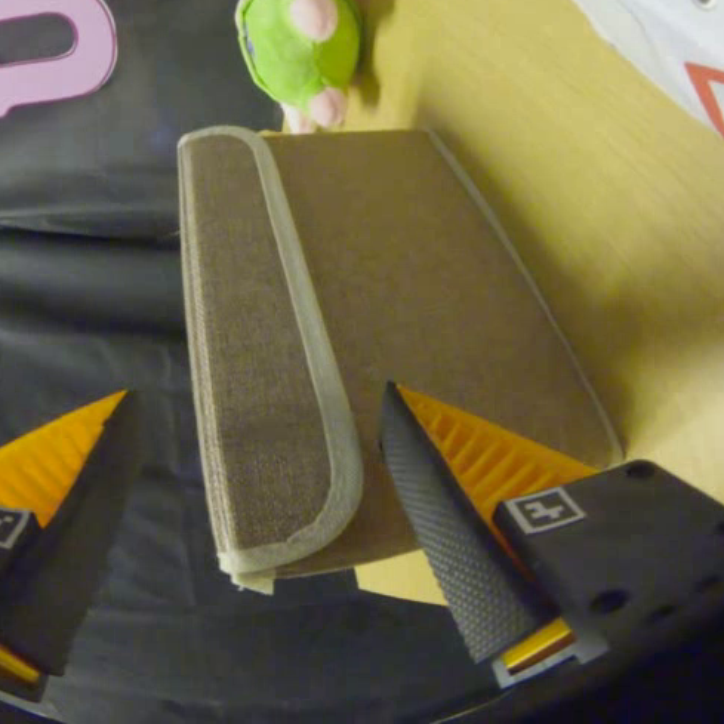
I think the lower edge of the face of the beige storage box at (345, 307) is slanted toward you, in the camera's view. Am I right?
Yes.
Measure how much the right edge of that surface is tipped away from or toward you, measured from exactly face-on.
23° away from me.
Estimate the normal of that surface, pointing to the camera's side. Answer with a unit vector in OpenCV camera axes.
(0.37, -0.40, -0.84)
